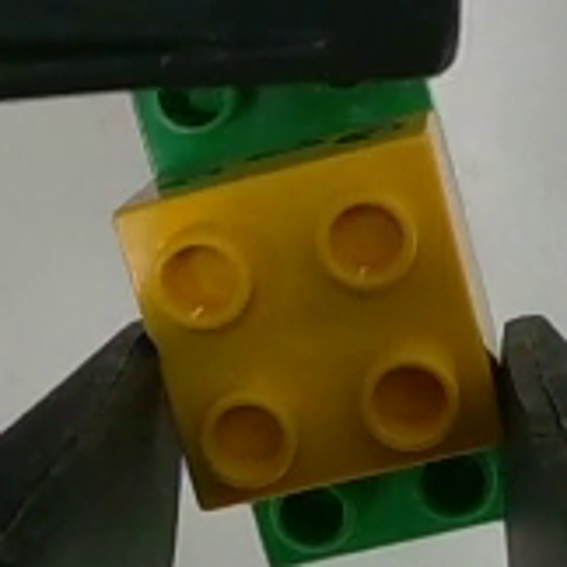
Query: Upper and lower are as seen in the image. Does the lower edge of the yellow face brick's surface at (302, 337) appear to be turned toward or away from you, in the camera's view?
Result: Away from me
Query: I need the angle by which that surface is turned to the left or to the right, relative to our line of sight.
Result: 6 degrees to the left
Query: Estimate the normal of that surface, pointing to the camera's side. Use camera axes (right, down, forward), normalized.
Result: [-0.11, 0.25, -0.96]
